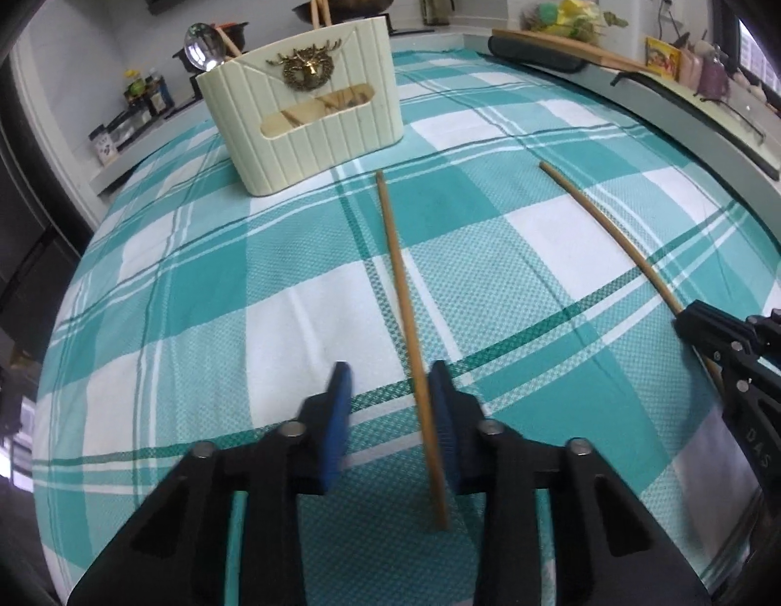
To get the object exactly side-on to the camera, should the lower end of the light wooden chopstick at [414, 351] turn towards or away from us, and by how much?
Turn it 40° away from us
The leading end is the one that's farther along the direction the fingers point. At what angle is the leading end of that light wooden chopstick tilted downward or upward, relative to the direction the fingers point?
37° upward
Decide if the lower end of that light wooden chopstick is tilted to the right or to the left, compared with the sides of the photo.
To the right
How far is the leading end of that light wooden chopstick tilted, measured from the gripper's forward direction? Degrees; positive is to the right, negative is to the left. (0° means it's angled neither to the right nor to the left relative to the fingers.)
-8
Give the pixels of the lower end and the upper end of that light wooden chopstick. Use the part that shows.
[445, 529] and [378, 171]
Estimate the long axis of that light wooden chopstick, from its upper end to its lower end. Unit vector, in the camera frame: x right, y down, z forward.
(0.12, 0.80, -0.59)
